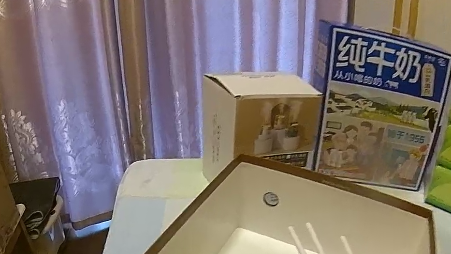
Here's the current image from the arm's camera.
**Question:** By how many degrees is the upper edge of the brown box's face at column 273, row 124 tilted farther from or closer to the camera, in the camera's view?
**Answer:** 24 degrees closer

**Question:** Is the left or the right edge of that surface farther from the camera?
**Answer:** right

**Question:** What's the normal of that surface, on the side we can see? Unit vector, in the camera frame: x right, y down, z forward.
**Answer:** x=0.34, y=0.36, z=-0.87

